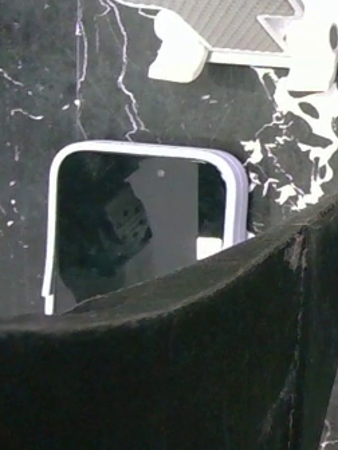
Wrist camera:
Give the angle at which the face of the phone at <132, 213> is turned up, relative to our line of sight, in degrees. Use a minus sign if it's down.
-15
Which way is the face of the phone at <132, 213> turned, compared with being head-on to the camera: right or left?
Left
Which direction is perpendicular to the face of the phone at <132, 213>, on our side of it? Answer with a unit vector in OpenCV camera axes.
(-0.57, 0.22, -0.79)
